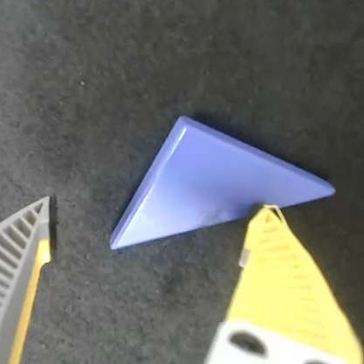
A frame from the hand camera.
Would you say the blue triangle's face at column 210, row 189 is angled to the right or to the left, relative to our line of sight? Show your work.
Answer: Normal (right, down, forward): [0.07, 0.43, -0.90]
Result: right
